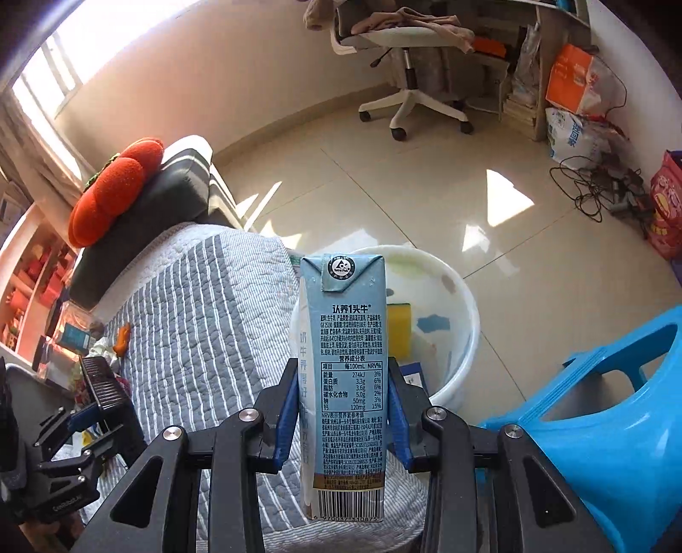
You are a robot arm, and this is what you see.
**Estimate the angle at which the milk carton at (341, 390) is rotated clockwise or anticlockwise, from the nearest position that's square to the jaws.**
1° anticlockwise.

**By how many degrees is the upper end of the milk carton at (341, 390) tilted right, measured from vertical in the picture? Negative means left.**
-1

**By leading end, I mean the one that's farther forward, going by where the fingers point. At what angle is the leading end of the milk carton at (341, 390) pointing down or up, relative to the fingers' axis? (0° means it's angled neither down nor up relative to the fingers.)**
63° up.

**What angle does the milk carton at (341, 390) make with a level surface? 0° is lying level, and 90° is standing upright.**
17°.

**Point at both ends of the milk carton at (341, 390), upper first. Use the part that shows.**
(339, 254) and (343, 522)

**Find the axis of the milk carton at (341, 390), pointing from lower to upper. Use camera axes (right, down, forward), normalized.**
x=-0.01, y=-0.96, z=0.29

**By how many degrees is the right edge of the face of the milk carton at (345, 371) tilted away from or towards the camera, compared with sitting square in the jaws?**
0°.

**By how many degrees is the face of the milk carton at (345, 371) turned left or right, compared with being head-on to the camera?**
1° right.

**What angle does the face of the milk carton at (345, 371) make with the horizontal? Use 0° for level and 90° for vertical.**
23°.

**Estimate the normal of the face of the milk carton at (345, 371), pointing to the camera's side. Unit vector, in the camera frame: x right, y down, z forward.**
x=0.00, y=-0.29, z=-0.96

